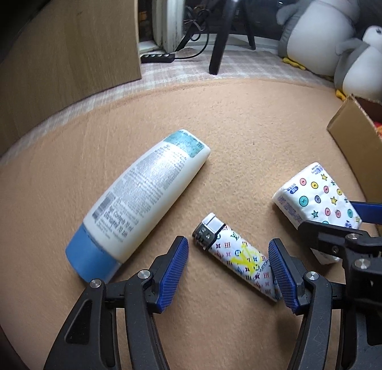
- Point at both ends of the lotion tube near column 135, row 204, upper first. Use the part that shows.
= column 198, row 136 and column 83, row 279
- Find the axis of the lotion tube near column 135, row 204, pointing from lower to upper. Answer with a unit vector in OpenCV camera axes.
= x=0.59, y=-0.72, z=0.37
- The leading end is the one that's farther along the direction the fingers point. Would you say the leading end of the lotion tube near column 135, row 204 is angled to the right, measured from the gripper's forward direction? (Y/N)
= Y
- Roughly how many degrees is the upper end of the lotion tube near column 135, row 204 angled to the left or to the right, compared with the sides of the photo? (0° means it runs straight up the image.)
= 39 degrees right
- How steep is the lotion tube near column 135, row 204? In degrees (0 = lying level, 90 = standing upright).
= 2 degrees
